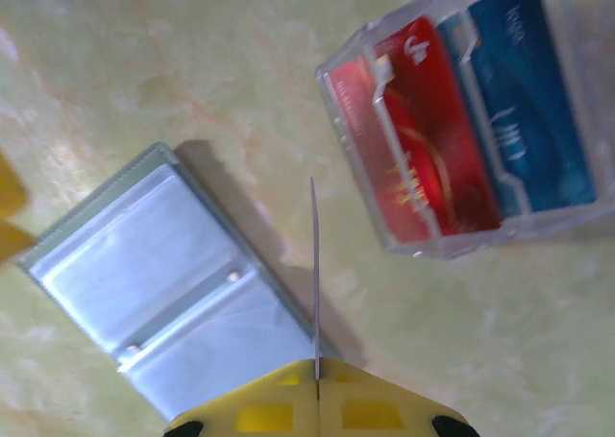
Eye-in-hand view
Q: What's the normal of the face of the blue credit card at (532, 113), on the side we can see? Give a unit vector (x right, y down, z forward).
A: [-0.35, 0.27, -0.90]
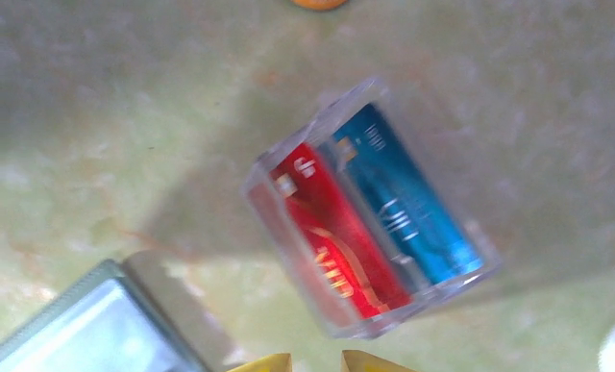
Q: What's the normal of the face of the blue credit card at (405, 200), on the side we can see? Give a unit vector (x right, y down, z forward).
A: [-0.21, 0.02, -0.98]
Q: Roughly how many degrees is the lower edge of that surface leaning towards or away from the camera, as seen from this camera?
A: 3 deg away from the camera
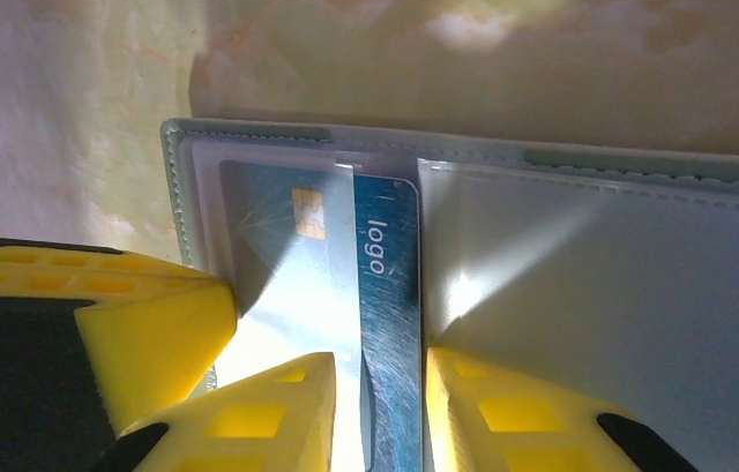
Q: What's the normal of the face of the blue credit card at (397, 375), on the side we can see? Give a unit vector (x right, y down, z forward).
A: [-0.56, 0.36, -0.75]
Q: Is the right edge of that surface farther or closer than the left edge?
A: closer
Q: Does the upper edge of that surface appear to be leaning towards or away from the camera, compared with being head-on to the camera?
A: towards the camera
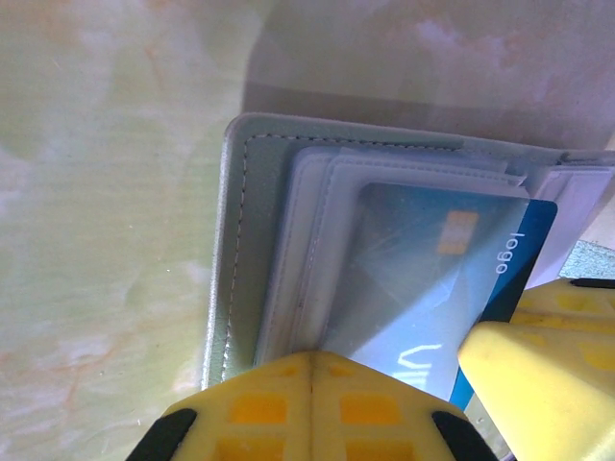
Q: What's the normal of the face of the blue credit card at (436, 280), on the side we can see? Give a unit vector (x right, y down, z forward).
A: [0.18, 0.43, -0.89]
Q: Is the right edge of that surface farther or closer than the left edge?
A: farther
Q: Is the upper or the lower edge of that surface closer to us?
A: the upper edge
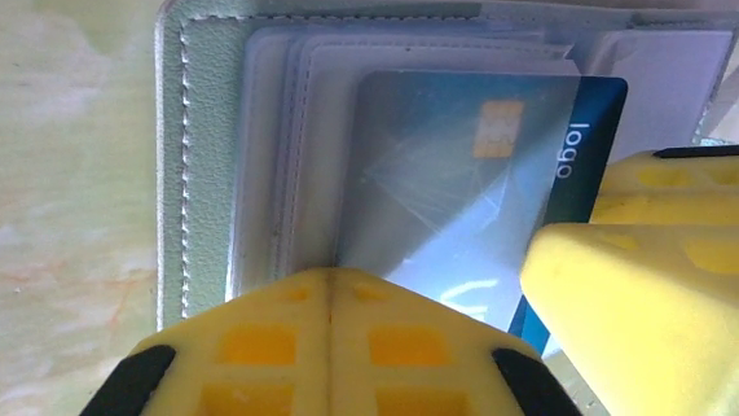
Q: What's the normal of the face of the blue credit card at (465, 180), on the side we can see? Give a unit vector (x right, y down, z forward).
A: [0.35, 0.52, -0.78]
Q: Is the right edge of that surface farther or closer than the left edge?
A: farther
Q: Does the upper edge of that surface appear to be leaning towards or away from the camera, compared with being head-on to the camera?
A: towards the camera
